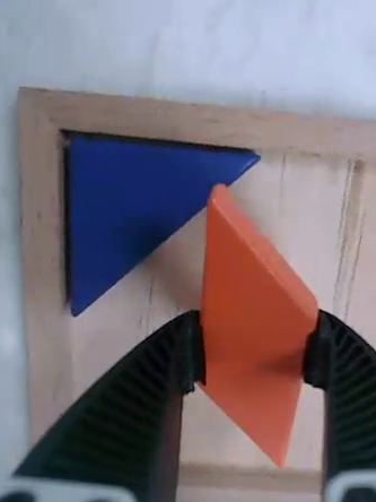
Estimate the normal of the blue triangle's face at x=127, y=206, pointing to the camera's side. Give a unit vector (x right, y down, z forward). [-0.14, 0.14, -0.98]
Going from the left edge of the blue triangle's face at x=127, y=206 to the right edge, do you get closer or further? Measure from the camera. Closer.
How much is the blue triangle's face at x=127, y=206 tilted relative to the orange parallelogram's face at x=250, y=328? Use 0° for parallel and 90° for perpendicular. 19°.
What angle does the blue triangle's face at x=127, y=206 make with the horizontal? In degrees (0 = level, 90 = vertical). 2°.
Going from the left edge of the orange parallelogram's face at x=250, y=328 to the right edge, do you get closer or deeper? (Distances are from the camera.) Closer.
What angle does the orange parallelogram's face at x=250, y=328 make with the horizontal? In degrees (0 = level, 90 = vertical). 17°.
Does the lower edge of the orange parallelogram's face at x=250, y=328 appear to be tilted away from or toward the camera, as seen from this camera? Away.
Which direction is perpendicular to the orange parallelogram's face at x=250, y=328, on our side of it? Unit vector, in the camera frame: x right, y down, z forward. [-0.26, 0.43, -0.87]
